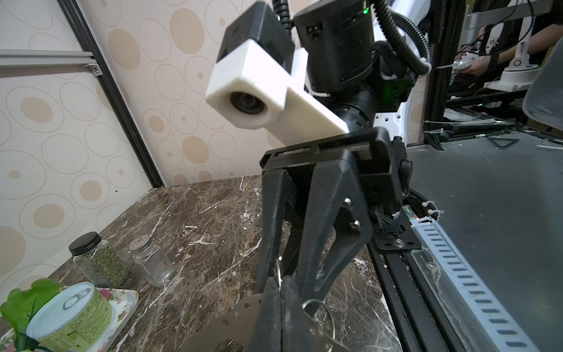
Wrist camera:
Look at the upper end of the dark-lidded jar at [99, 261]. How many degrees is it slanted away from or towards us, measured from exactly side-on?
24 deg towards us
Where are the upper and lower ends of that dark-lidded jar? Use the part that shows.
[78, 237] and [120, 284]
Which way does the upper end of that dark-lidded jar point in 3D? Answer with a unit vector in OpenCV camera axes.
[-0.23, -0.86, -0.44]
